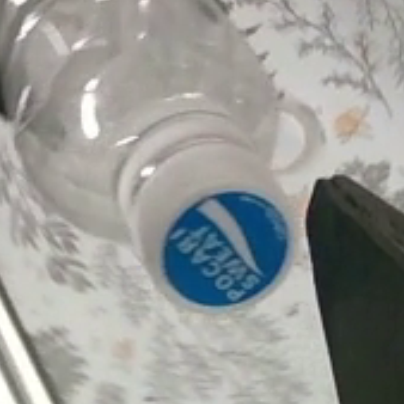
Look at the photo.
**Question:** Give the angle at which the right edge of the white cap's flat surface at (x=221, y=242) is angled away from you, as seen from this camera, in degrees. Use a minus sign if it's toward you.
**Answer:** 17

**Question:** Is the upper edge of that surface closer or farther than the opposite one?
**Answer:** Closer.

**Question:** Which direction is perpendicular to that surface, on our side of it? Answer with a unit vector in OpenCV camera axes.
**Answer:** x=0.23, y=0.46, z=-0.86

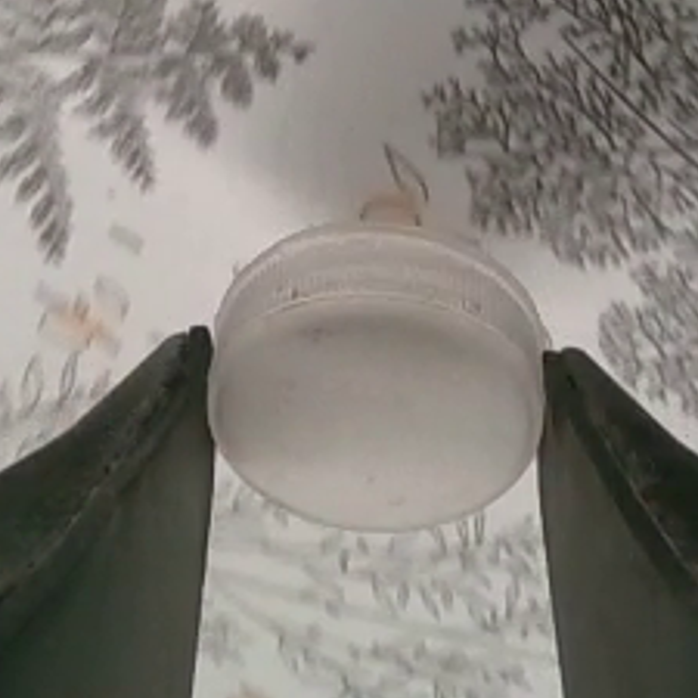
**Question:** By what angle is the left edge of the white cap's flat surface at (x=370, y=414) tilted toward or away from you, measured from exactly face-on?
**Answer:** 0 degrees.

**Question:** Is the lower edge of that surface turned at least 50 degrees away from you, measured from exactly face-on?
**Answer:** No.

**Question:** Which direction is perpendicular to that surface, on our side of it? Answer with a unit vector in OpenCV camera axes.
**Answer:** x=-0.01, y=0.62, z=-0.78

